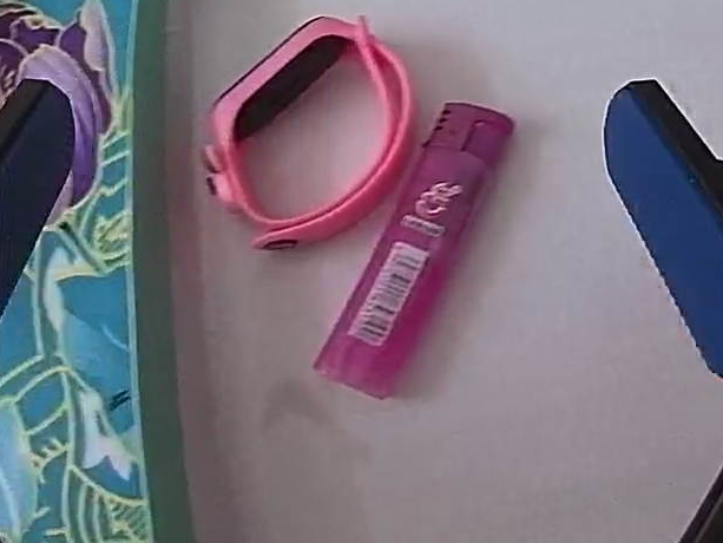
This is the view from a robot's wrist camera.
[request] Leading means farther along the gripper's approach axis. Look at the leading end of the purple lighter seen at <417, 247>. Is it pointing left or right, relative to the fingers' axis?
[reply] Right.
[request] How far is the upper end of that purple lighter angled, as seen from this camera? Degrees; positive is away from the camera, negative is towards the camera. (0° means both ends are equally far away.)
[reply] 10
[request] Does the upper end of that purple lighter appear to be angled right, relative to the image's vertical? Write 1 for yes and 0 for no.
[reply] 1
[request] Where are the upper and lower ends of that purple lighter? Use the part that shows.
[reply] <480, 104> and <348, 386>
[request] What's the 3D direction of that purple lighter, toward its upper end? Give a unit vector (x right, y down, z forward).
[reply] x=0.42, y=-0.90, z=0.11
